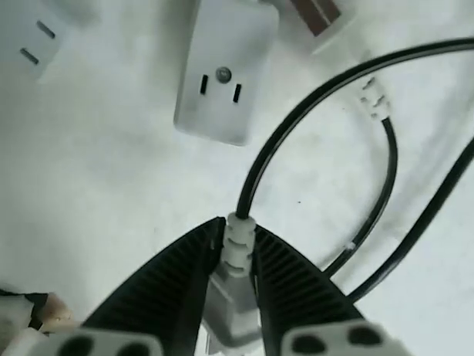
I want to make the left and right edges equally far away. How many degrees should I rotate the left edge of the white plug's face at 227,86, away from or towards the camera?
Turn it towards the camera by 6 degrees.
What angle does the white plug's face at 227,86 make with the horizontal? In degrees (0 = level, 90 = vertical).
5 degrees.
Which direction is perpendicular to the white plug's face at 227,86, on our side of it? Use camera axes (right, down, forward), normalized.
[-0.07, 0.38, -0.92]
